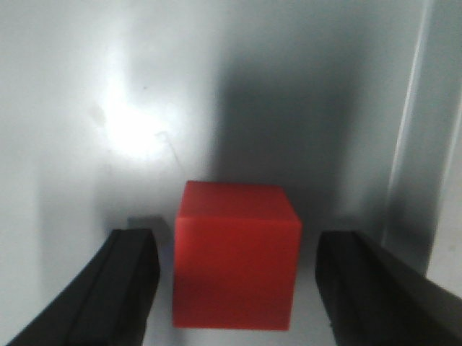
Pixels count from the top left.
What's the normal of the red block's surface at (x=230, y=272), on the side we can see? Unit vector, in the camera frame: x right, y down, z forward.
x=0.02, y=0.24, z=-0.97
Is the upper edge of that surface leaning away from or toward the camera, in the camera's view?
toward the camera
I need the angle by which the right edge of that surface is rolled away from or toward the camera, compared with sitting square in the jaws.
0 degrees
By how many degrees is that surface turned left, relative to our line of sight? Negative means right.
-1
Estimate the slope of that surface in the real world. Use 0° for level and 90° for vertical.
1 degree
